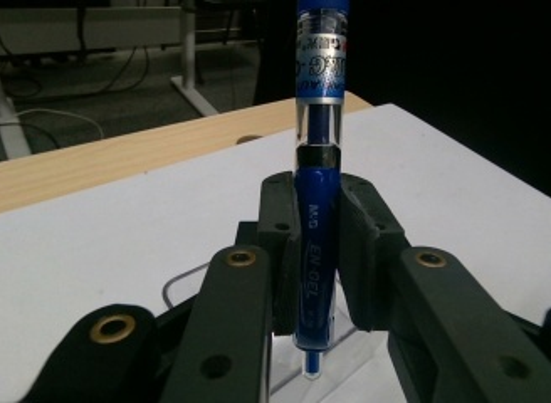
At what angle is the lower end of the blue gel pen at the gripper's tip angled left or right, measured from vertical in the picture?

1° left

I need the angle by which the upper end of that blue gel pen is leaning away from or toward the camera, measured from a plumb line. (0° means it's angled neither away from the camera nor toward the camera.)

34° away from the camera

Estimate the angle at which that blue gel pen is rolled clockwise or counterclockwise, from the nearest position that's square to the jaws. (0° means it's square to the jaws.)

1° clockwise

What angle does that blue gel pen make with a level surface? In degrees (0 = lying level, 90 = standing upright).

53°

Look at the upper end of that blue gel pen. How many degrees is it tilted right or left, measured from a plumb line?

19° left

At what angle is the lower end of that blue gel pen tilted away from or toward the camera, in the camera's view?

6° away from the camera

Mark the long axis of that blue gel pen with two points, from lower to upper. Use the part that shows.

(314,378) and (323,0)

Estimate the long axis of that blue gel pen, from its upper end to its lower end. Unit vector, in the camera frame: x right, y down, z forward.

x=-0.01, y=0.99, z=0.11

